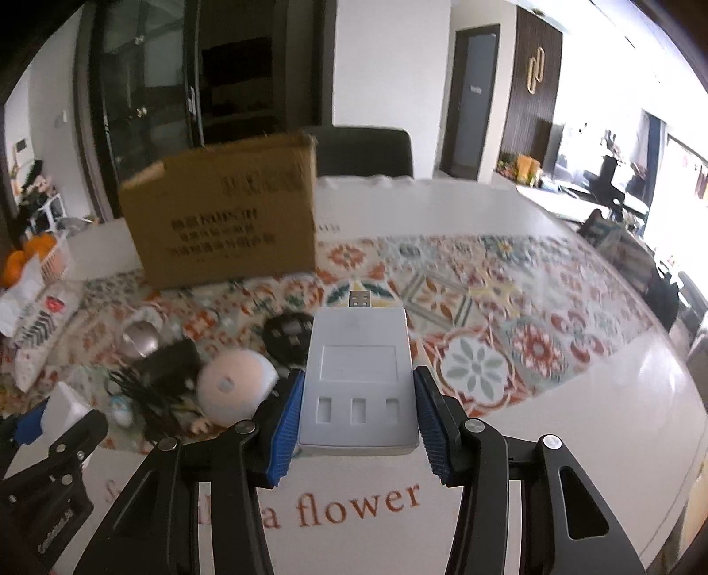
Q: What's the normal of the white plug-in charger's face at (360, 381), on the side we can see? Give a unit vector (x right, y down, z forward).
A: x=0.00, y=-0.72, z=-0.70
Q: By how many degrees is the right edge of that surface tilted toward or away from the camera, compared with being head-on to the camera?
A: 1 degree away
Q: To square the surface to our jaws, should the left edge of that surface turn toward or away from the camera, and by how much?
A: turn it 1 degree away from the camera
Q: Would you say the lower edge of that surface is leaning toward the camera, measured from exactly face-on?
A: yes
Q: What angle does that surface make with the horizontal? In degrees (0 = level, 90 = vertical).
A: 4 degrees
